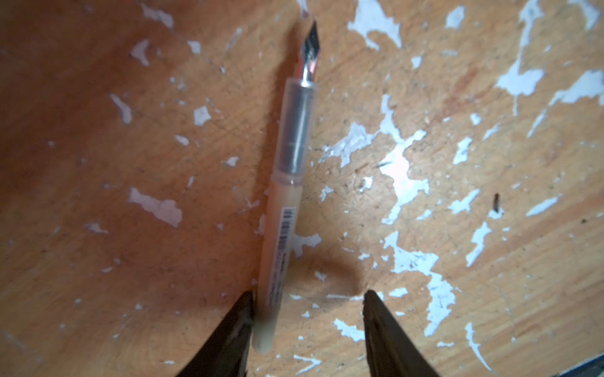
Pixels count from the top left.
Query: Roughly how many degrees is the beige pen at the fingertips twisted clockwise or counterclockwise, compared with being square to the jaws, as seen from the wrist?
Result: CW by 11°
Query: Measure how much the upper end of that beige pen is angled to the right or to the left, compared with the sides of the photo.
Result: right by 9°
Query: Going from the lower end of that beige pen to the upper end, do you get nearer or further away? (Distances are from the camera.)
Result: nearer
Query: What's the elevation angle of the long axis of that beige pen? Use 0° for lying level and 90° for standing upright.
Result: 2°
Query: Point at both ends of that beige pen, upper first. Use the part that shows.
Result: (313, 22) and (259, 352)
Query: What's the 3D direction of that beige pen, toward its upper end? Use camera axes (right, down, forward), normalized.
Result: [0.18, -0.93, -0.32]
